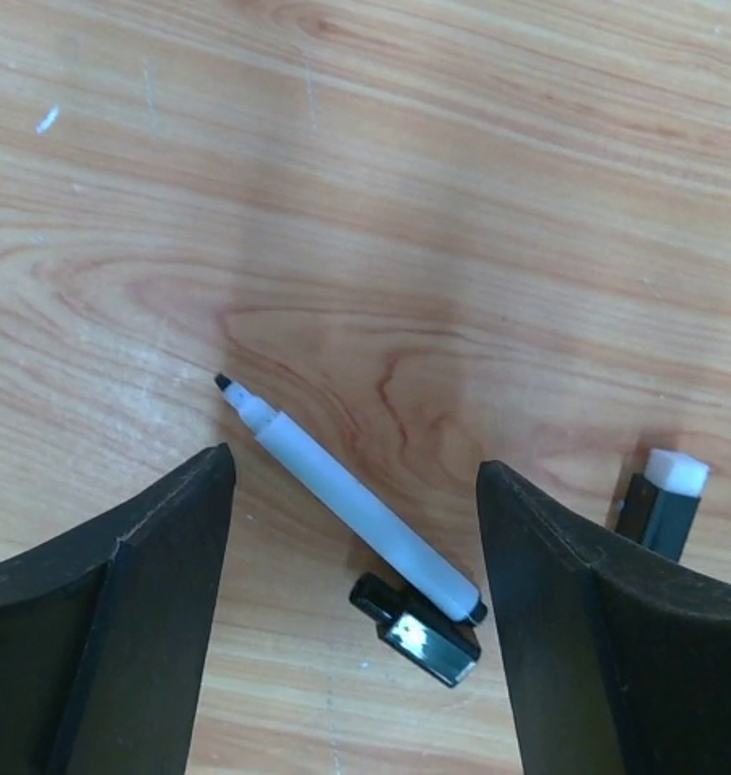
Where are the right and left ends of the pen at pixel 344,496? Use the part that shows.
481,621 and 215,377
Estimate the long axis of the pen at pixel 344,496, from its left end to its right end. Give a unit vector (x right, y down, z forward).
(0.73, 0.68, 0.07)
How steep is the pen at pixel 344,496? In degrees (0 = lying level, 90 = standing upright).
4 deg
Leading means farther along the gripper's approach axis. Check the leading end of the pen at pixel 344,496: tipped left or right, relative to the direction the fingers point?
left
